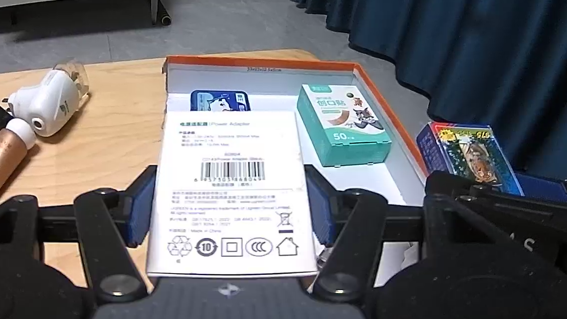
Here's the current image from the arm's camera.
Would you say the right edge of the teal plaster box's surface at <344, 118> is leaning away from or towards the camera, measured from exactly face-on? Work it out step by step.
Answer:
Normal (right, down, forward): (0.20, -0.70, -0.69)
Result: away
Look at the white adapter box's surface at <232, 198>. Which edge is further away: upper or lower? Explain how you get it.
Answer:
Normal (right, down, forward): (0.10, -0.58, -0.81)
Result: upper
